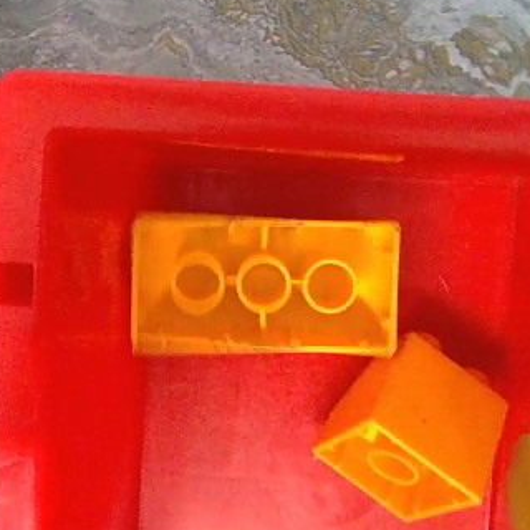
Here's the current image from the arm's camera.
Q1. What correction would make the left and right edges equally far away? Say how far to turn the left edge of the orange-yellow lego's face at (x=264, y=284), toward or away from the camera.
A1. turn it away from the camera by 7 degrees

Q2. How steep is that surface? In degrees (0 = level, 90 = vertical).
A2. 9 degrees

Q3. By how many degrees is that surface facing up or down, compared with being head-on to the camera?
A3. down by 6 degrees

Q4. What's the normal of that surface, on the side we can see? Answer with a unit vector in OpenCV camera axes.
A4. (0.13, 0.08, -0.99)

